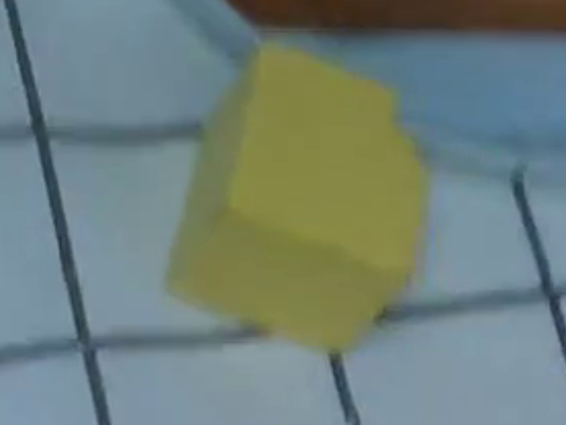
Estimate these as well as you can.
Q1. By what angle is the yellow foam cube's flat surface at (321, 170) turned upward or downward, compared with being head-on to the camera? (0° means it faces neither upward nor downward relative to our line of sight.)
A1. 24 degrees up

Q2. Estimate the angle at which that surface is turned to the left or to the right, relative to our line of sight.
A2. 23 degrees right

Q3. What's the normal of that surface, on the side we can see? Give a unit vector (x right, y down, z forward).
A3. [0.34, -0.36, -0.87]

